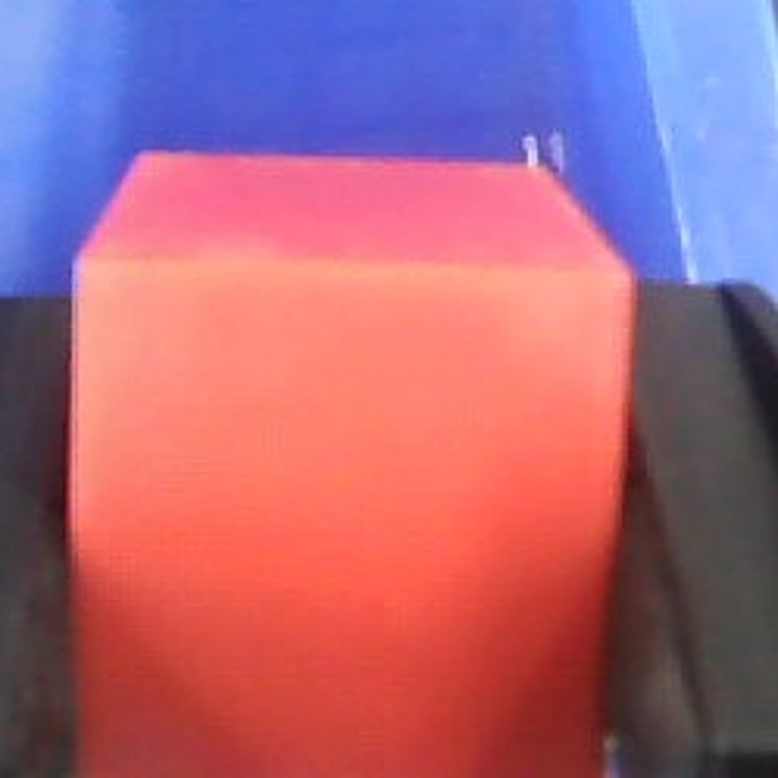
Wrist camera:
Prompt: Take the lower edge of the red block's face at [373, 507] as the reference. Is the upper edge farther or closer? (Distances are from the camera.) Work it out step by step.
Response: Normal (right, down, forward): (0.09, 0.40, -0.91)
Result: Closer

